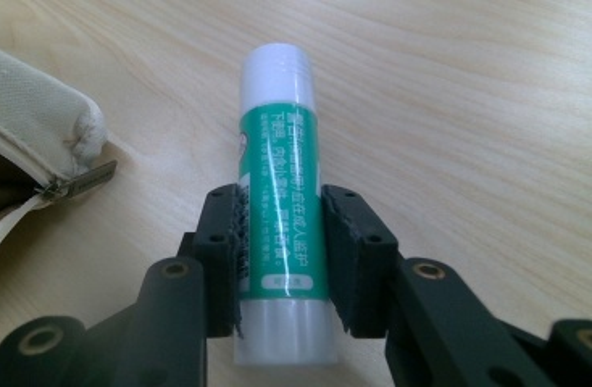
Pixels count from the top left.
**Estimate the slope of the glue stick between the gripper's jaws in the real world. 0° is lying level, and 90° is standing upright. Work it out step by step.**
Ends: upper (x=275, y=43); lower (x=287, y=365)
Axis, lower to upper (right, down, forward): x=-0.05, y=-0.91, z=0.41
Up: x=0.03, y=-0.44, z=-0.90
Result: 2°

